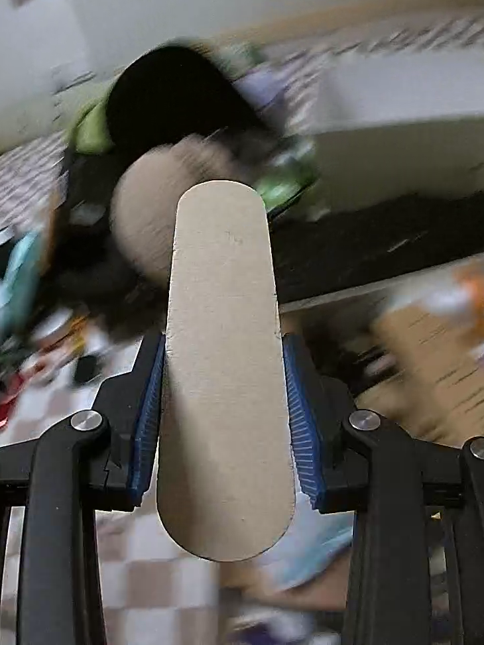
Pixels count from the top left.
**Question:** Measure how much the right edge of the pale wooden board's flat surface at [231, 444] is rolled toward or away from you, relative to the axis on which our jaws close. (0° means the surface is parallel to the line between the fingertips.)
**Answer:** Away by 2°.

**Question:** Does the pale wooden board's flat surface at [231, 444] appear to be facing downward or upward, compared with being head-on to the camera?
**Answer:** Up.

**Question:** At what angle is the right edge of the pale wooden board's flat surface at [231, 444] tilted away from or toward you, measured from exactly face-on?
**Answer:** Away by 3°.

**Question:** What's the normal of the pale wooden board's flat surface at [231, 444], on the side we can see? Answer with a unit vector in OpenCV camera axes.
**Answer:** [0.07, -0.46, -0.89]

